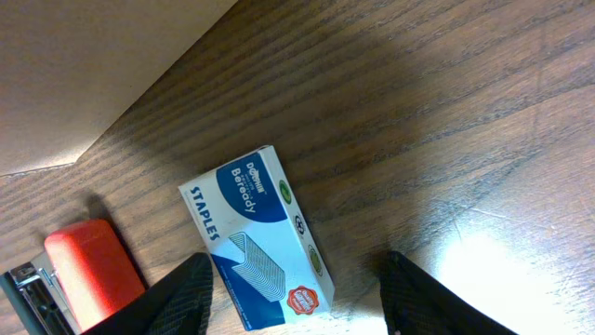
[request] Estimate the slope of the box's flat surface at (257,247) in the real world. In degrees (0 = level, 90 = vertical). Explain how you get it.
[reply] Normal (right, down, forward): [-0.21, 0.15, -0.97]
Up: [-0.20, 0.16, -0.97]
Result: 1 degree.
